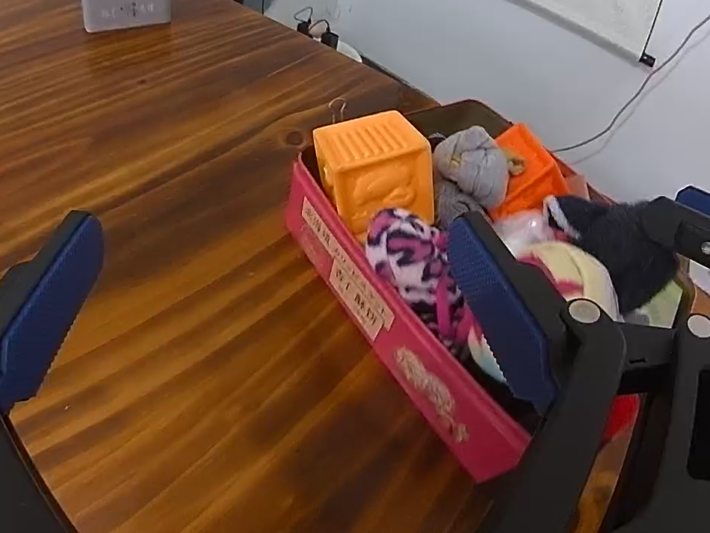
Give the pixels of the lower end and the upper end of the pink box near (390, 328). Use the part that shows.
(507, 472) and (275, 175)
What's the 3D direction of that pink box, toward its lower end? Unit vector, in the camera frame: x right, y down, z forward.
x=0.55, y=0.72, z=-0.42
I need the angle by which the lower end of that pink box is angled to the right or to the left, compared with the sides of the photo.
right by 38°
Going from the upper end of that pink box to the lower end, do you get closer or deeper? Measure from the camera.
closer
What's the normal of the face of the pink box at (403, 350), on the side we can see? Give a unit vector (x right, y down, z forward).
x=-0.82, y=0.37, z=-0.44
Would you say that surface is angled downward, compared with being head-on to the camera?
yes
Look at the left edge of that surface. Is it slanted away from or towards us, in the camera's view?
away
